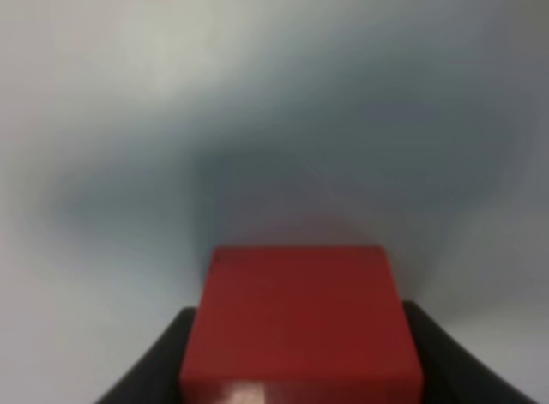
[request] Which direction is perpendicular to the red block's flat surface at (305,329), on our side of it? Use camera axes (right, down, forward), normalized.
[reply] [-0.04, -0.82, -0.58]
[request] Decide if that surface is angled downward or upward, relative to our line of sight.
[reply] upward
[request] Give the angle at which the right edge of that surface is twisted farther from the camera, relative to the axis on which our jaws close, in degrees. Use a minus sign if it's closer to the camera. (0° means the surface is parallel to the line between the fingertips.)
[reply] -2
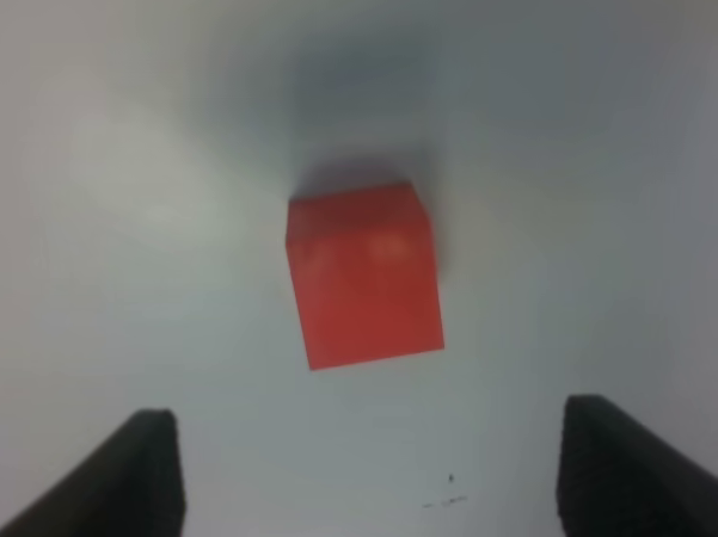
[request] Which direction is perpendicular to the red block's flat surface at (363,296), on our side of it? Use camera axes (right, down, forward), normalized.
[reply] [0.08, 0.36, -0.93]
